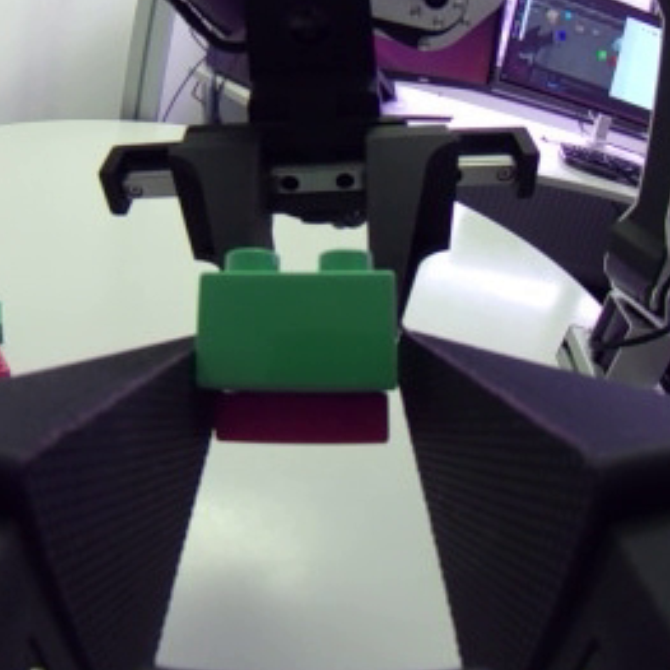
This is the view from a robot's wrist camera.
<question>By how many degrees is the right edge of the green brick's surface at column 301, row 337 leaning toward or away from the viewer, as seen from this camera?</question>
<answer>4° toward.</answer>
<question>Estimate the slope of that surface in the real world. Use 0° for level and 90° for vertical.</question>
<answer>62°.</answer>
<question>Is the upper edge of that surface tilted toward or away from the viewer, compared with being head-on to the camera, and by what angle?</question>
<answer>6° toward.</answer>
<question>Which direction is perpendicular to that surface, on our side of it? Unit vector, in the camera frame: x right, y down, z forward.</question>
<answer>(-0.01, 0.09, -1.00)</answer>
